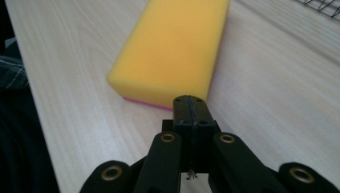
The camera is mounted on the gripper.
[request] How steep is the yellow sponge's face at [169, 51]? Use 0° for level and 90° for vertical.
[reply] 5 degrees
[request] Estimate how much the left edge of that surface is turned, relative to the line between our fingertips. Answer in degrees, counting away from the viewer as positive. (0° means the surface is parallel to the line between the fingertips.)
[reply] 5
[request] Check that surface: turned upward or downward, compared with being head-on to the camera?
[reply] upward
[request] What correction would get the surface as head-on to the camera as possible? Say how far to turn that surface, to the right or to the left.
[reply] turn it to the right by 6 degrees
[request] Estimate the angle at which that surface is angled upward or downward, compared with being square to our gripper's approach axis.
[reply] upward by 41 degrees
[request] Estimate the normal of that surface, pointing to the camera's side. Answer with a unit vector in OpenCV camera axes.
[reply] [-0.08, -0.40, -0.91]
